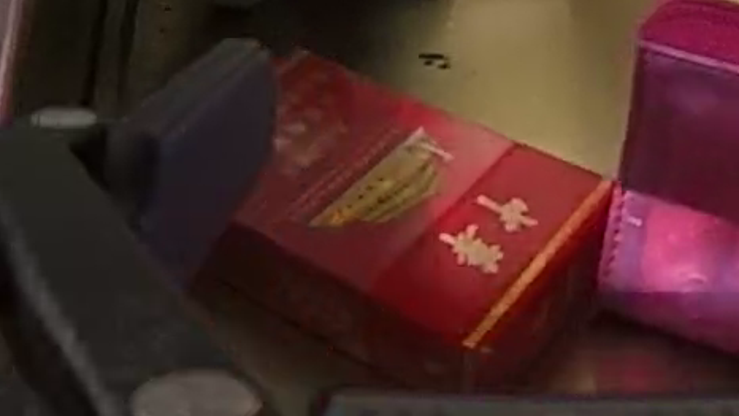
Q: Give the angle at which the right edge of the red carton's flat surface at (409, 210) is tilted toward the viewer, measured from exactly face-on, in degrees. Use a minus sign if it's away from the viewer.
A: 2
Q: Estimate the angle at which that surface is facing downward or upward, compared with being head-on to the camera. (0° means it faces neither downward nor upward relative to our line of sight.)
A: Upward by 46°.
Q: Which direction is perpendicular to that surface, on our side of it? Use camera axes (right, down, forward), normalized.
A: [-0.04, -0.72, -0.69]
